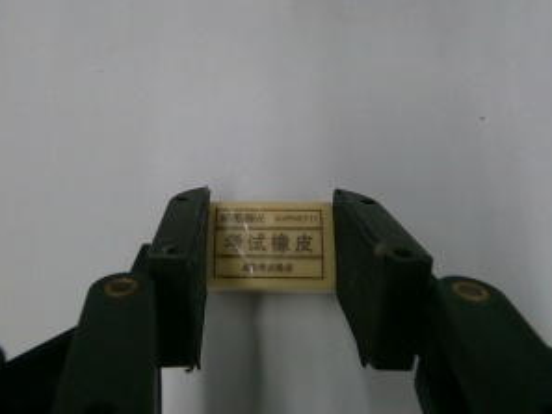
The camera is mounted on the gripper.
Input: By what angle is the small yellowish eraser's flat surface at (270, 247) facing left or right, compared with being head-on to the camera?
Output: Right by 1°
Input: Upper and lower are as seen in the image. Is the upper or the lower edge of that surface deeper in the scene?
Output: Upper
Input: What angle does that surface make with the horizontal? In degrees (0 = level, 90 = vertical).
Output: 0°
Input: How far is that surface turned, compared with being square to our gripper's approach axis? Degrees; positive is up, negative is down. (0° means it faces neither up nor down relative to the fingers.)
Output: 35
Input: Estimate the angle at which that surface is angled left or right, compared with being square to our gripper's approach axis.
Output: Left by 6°
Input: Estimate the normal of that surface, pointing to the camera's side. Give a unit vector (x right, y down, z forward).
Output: x=0.03, y=-0.25, z=-0.97
